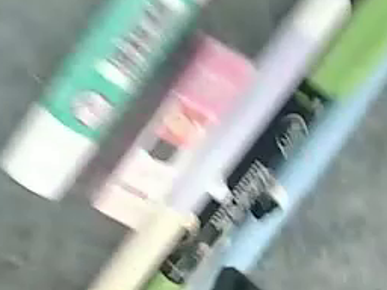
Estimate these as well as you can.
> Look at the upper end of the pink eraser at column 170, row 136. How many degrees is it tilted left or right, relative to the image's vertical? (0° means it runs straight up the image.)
37 degrees right
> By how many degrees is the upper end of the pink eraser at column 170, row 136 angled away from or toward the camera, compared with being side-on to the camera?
1 degree toward
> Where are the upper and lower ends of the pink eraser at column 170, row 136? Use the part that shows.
column 236, row 50 and column 107, row 218
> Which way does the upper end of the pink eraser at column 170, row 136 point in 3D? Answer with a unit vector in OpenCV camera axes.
[0.60, -0.80, -0.01]
